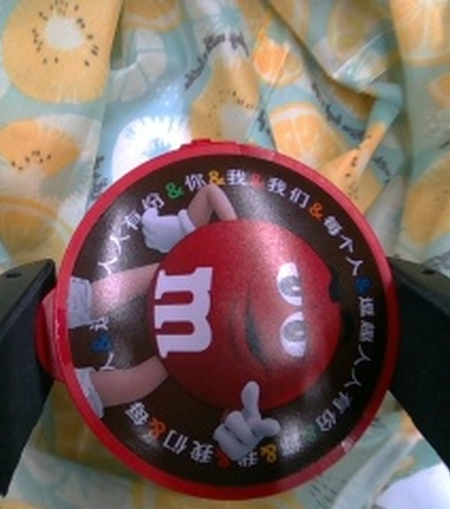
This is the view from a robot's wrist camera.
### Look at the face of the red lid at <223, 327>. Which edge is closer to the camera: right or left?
Left

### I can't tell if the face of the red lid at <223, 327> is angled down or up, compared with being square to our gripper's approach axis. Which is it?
Up

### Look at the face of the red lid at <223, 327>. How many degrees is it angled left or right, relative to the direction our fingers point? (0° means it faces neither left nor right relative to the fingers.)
Right by 4°

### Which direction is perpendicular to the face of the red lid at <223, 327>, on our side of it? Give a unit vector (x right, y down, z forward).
(0.17, -0.03, -0.98)

